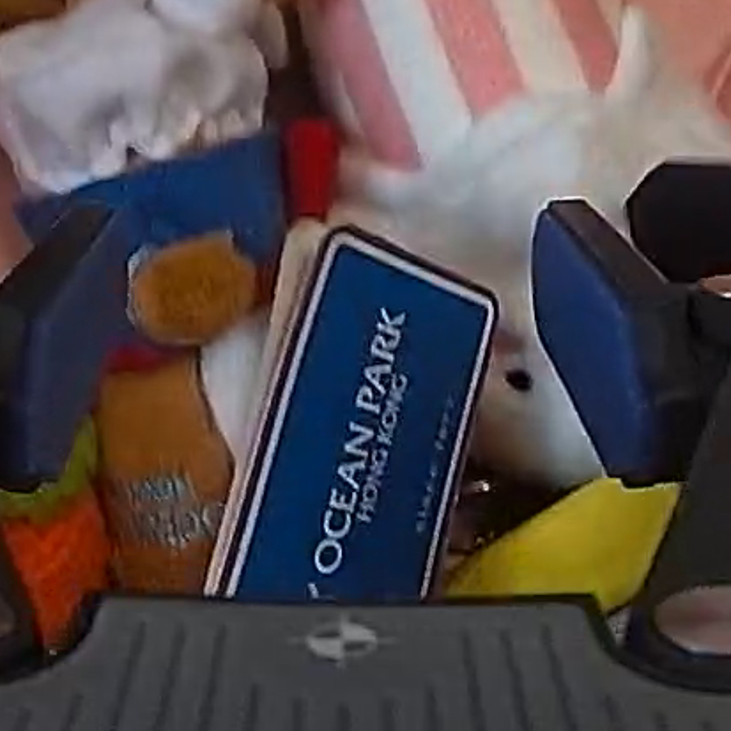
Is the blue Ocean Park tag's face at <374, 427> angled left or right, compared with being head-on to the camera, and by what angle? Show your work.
Normal (right, down, forward): x=0.44, y=-0.02, z=-0.90
Result: 26 degrees right
